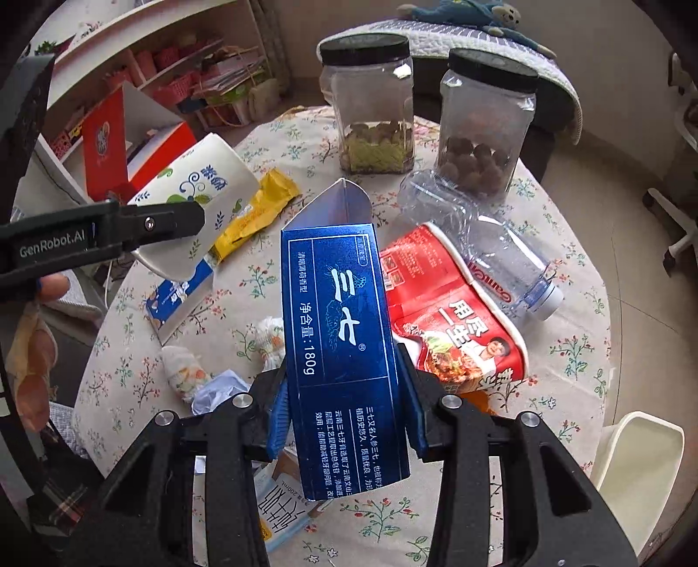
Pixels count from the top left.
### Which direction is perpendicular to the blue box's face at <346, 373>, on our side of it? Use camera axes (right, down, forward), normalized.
x=0.07, y=-0.34, z=-0.94

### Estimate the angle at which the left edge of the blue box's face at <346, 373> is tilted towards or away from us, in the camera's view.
3 deg towards.

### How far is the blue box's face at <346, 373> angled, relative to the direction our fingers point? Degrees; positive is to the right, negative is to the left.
4

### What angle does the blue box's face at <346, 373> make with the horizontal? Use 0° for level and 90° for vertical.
15 deg.

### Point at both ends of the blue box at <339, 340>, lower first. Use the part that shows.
<366, 495> and <317, 182>

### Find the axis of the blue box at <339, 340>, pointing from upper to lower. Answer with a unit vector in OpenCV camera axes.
x=0.16, y=0.93, z=-0.32

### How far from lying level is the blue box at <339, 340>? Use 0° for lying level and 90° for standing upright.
10 deg.

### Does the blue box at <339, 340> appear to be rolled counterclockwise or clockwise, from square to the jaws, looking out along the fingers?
CCW.

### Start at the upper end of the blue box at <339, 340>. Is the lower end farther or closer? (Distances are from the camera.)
Closer.

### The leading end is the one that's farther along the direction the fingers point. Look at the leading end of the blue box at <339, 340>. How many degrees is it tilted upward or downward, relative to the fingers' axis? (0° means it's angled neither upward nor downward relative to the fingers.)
56 deg up.

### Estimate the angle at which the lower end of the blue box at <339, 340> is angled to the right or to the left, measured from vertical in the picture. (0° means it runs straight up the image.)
9 deg right.

